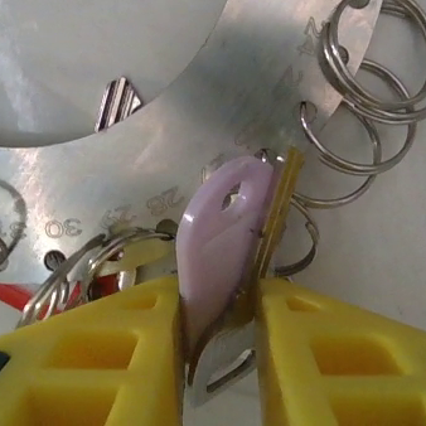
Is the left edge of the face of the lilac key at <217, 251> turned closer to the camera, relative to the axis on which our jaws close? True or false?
true
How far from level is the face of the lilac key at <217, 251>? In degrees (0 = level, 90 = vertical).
38 degrees
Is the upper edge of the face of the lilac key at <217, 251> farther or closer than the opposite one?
closer
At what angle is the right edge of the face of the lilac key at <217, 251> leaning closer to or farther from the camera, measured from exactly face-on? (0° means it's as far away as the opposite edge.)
farther from the camera by 39 degrees
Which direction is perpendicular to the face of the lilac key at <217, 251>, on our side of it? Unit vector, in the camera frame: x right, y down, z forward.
x=0.57, y=0.33, z=-0.75
